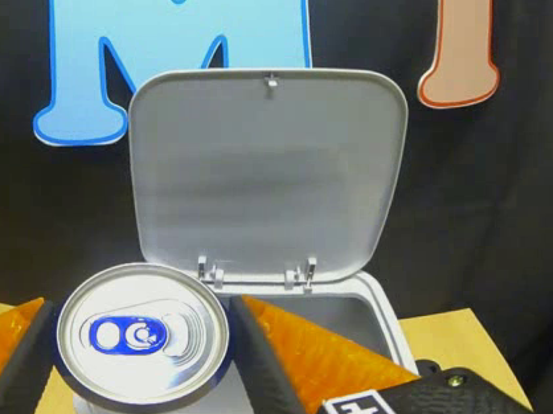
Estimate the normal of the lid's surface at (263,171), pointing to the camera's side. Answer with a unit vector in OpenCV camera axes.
(0.07, 0.55, -0.83)

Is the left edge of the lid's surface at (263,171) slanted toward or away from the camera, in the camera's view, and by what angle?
3 deg toward

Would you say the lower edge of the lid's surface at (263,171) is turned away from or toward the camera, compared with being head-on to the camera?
away

